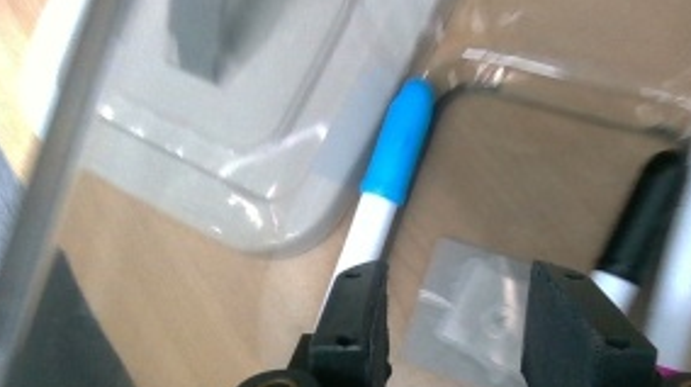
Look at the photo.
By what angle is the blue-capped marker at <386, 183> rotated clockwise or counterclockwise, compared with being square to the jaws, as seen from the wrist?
20 degrees clockwise
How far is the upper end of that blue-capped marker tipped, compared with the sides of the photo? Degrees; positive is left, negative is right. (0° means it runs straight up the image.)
-20
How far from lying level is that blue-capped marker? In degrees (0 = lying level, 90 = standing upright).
2 degrees
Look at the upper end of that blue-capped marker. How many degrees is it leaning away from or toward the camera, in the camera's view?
6 degrees away from the camera
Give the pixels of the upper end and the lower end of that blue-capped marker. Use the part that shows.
<423, 79> and <351, 282>
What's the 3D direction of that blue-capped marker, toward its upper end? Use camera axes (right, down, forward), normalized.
[0.34, -0.94, 0.06]
